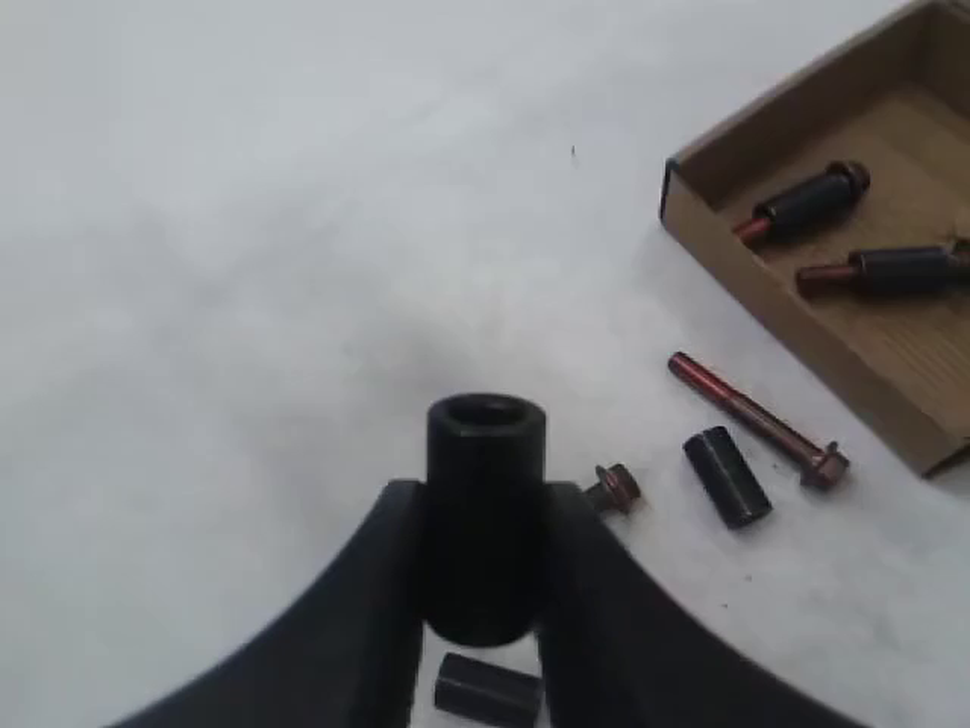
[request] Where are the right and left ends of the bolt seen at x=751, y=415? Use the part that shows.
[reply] x=840, y=478 and x=671, y=357
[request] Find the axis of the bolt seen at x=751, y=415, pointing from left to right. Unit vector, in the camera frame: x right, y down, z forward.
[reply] [0.69, 0.58, -0.43]
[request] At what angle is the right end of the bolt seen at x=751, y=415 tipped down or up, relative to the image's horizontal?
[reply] 36 degrees down
